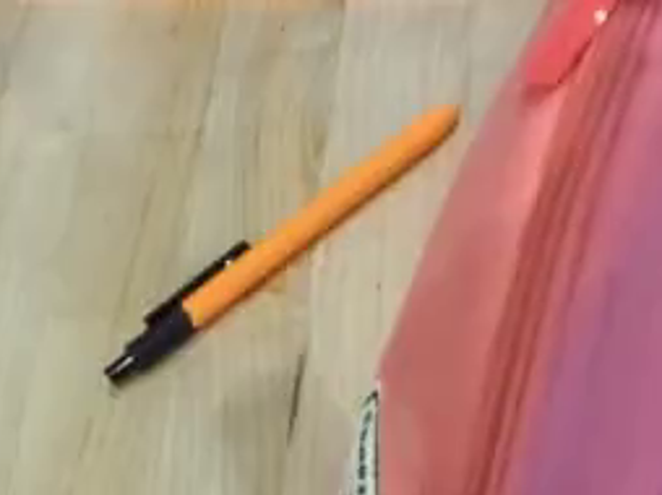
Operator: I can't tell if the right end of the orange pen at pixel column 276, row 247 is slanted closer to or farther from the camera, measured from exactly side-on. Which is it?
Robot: Farther
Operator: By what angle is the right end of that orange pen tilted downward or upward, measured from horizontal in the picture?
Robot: Up by 36 degrees
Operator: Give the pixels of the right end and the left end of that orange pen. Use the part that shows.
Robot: column 459, row 111 and column 106, row 372
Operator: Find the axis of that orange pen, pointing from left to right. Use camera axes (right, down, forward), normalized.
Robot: [0.79, -0.56, 0.25]
